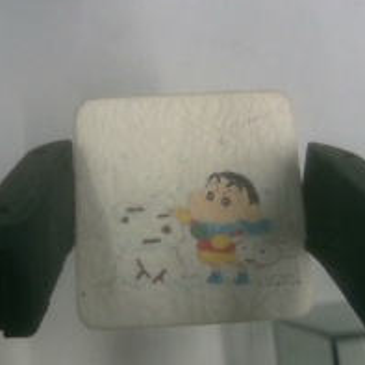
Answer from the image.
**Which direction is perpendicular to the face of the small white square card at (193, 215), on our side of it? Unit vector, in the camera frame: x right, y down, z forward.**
(0.15, -0.03, -0.99)

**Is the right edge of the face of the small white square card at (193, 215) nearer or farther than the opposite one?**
Farther

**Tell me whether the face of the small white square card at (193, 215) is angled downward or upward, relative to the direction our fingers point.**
Up

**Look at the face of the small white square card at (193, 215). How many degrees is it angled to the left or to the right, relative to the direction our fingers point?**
4° right

